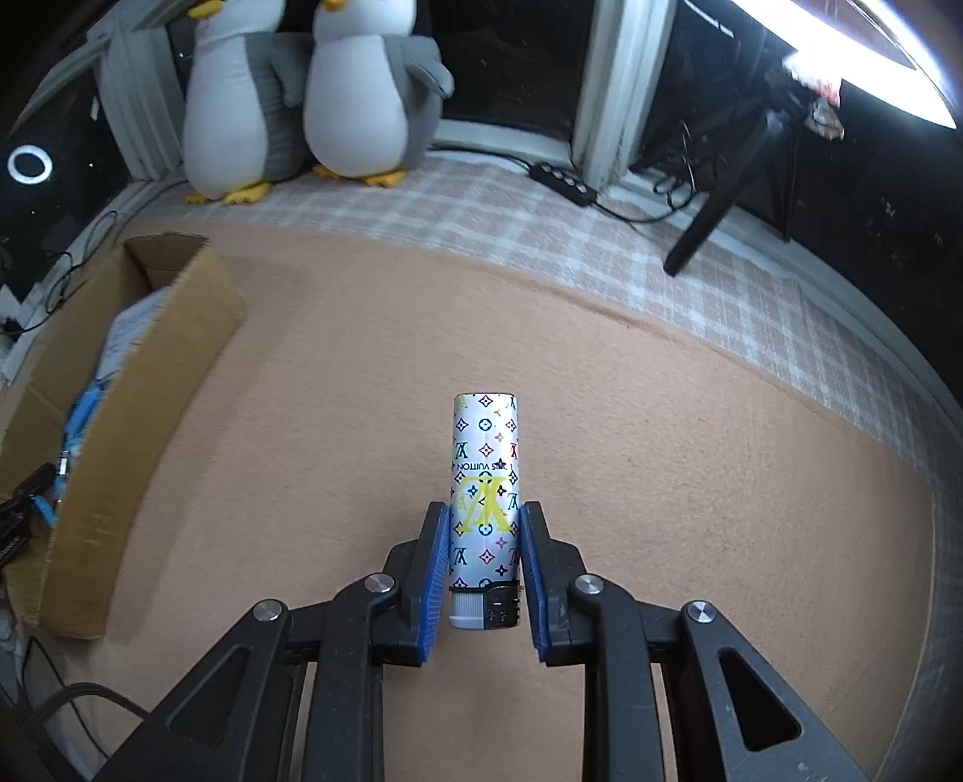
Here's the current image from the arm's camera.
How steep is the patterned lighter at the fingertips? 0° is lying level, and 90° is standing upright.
4°
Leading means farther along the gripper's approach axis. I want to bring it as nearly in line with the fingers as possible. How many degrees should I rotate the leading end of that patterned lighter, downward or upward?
turn it 53° downward
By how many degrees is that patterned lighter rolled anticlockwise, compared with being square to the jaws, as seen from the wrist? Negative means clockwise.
-1
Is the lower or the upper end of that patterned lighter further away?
the upper end
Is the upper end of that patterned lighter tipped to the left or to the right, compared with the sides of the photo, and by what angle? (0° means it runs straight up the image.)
1° to the right
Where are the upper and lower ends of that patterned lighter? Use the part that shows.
[487, 392] and [484, 631]
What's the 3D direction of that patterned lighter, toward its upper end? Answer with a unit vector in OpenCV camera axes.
x=0.01, y=-0.90, z=0.44
